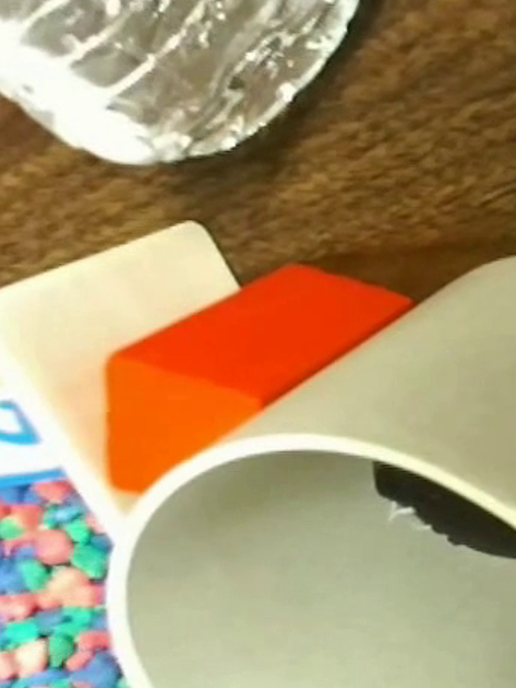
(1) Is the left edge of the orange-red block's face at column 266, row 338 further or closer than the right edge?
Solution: Closer.
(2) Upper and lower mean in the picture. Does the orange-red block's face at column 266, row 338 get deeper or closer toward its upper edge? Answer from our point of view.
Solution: Deeper.
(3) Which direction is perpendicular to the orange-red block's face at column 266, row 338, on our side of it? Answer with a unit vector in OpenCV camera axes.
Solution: x=0.09, y=-0.89, z=-0.45
